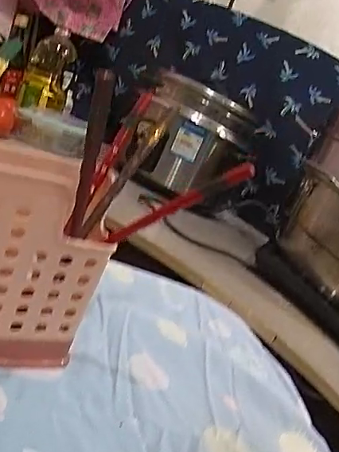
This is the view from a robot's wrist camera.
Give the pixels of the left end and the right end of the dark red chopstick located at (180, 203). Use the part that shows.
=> (104, 242) and (256, 168)
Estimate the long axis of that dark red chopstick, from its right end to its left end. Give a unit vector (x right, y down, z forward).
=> [-0.87, 0.47, 0.16]
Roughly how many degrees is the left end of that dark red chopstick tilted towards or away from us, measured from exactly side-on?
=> Away from us by 7°
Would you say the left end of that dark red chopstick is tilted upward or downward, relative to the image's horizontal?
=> Downward
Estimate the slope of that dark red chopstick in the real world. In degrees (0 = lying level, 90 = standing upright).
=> 56°
